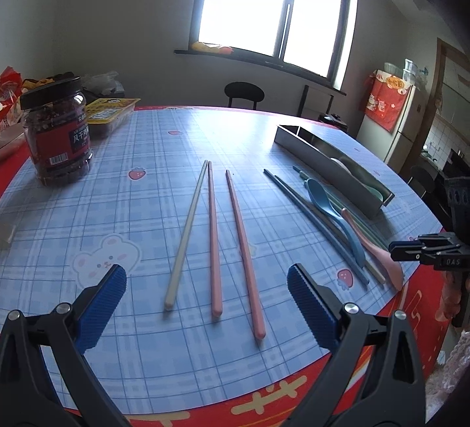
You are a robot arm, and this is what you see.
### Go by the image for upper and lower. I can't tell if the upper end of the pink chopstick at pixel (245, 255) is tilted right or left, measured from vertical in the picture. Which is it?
left

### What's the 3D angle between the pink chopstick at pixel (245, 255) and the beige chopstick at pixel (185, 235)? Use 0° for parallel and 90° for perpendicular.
10°

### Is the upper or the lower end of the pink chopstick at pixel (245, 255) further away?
upper

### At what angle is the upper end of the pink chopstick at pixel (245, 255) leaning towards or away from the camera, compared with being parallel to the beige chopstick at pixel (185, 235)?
4° towards

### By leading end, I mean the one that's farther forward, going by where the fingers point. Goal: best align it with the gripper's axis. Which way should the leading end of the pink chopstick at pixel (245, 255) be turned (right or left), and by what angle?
turn it 3° right

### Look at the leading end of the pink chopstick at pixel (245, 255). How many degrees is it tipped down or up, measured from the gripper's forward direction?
28° up

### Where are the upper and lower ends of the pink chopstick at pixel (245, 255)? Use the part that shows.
(227, 170) and (260, 339)

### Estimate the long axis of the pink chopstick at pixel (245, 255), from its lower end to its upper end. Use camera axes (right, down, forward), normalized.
(-0.14, -0.69, 0.71)

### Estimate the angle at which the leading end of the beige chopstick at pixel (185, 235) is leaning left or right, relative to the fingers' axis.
8° right

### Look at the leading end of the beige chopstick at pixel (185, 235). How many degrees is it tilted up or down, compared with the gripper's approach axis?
26° up

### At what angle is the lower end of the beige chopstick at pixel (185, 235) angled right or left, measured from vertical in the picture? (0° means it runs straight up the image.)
14° left

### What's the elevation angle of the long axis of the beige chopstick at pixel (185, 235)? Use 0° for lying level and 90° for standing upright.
1°

